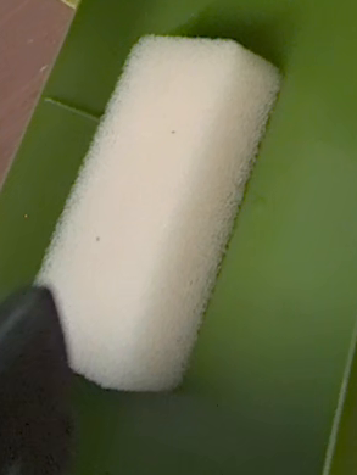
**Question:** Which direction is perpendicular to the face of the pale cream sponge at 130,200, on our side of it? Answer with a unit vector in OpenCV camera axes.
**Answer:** x=-0.69, y=-0.28, z=-0.67

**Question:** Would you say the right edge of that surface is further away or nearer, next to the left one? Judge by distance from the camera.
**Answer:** Nearer

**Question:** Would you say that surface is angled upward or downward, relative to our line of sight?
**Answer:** Up

